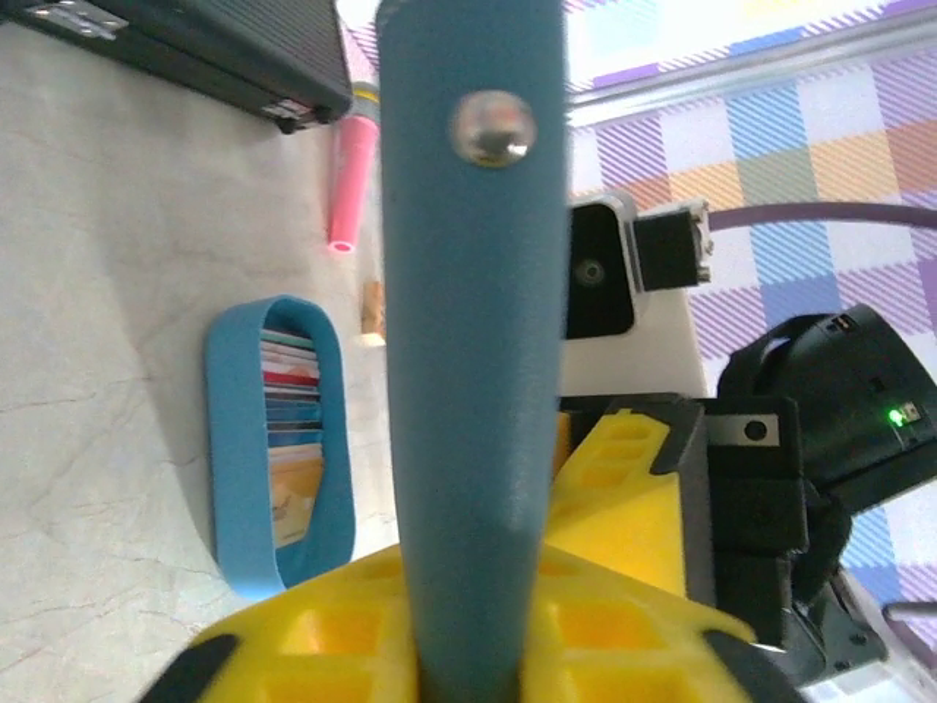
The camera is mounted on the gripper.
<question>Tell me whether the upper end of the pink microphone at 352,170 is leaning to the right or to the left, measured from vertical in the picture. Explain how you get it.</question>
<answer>Ends: upper 365,82; lower 339,252
Result: Right.</answer>
